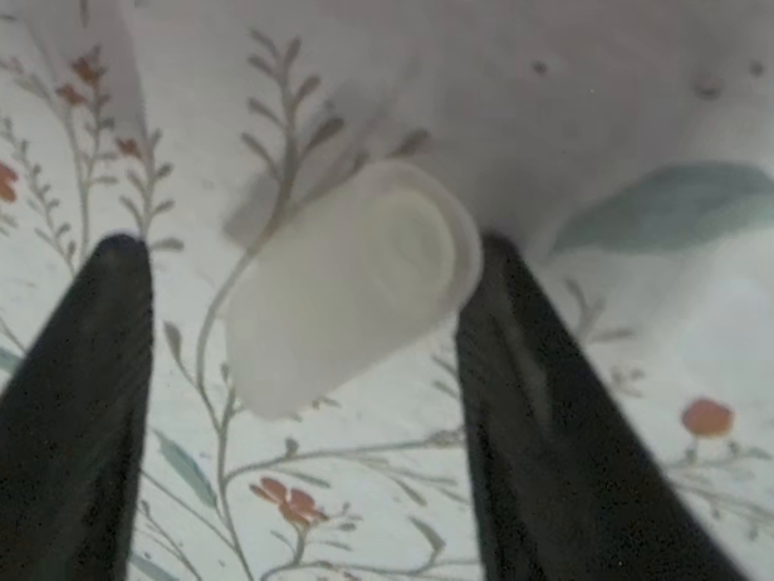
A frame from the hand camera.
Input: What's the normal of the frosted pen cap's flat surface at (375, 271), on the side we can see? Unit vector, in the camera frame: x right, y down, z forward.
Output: [-0.42, 0.56, -0.71]
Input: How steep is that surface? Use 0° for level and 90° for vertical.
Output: 24°
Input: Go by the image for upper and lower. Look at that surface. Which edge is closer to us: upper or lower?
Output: Upper
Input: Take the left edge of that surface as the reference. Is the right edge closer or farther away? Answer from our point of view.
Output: Closer
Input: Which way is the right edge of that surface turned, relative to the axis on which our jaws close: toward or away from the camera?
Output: Toward
